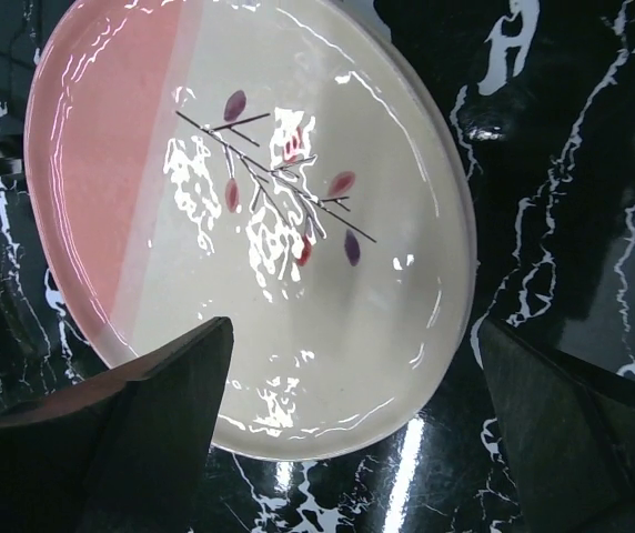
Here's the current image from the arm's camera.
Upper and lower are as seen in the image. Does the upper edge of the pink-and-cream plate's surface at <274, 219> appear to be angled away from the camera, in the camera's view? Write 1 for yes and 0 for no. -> 0
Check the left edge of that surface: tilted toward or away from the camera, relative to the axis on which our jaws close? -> away
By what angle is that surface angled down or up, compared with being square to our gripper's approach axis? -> up by 28°
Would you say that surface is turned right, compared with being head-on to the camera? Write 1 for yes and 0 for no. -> 0
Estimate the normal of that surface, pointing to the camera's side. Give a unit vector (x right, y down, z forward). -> [-0.44, 0.34, -0.83]
